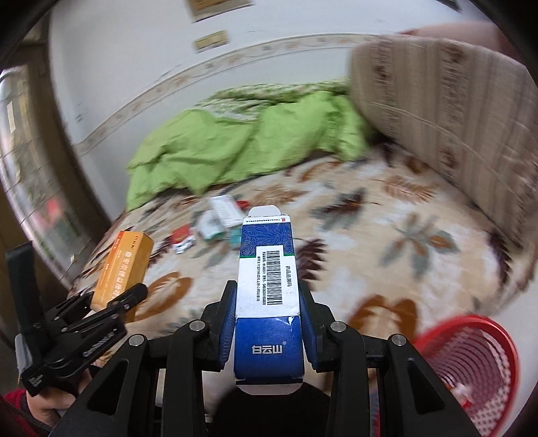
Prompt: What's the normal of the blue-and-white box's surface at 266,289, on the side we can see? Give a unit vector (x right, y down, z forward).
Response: x=-0.05, y=-0.72, z=-0.69

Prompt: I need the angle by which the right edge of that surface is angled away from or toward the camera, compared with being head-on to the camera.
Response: 4 deg toward

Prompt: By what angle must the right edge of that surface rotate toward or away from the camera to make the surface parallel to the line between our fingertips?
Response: Turn it 4 deg away from the camera

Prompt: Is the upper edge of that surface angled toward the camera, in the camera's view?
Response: No

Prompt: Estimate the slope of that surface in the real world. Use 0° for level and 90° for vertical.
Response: 17 deg

